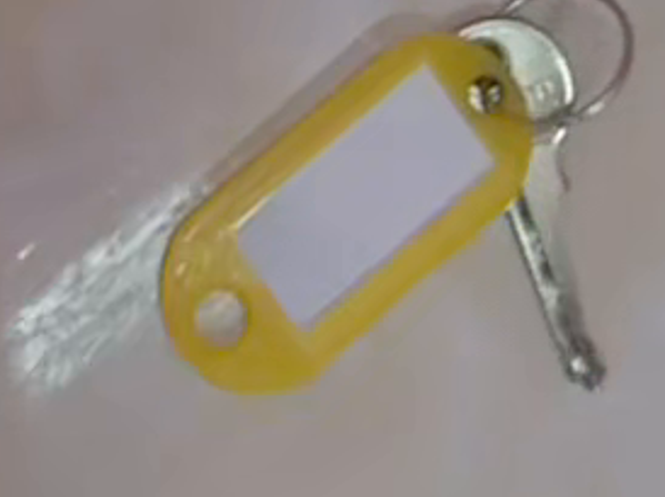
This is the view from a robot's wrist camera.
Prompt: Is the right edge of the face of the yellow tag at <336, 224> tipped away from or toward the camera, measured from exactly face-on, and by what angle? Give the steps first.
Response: Normal (right, down, forward): x=0.23, y=-0.02, z=-0.97
Result: Away from the camera by 14°

